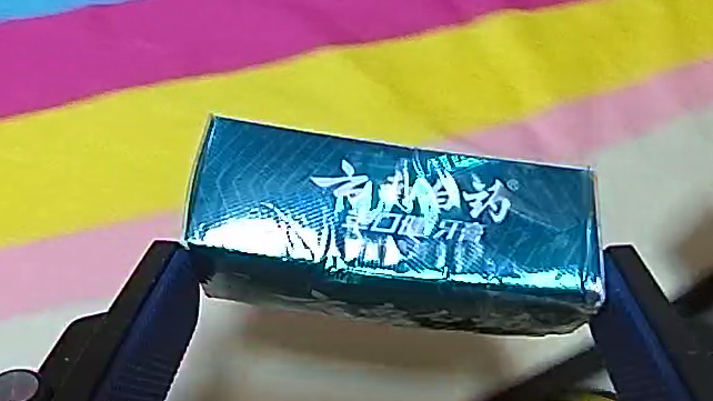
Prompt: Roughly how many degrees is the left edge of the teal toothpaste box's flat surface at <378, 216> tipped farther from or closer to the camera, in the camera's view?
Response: 5 deg closer

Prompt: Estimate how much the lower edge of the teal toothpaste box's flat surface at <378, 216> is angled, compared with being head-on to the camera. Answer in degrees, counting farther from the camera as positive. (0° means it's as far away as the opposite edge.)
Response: -18

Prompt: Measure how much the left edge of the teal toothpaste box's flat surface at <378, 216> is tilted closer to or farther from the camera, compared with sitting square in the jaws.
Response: 5 deg closer

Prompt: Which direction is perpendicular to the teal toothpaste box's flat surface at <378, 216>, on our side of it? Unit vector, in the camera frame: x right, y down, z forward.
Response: (0.05, -0.32, -0.94)

